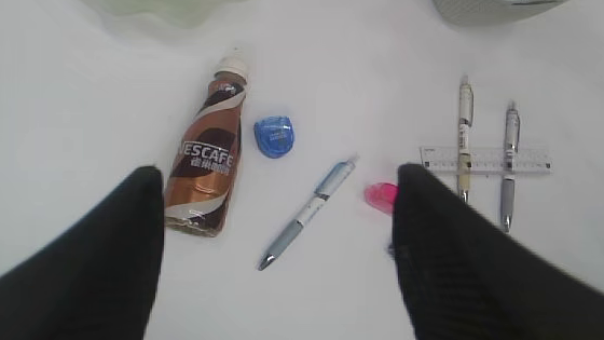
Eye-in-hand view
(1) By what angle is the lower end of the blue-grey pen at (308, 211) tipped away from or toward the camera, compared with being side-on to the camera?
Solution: 16 degrees toward
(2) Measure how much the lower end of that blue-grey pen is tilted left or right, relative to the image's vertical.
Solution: 40 degrees left
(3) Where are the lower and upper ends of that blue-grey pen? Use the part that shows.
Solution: (259, 270) and (355, 155)
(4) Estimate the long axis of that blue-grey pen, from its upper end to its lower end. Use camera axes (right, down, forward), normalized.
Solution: [-0.63, 0.70, -0.32]
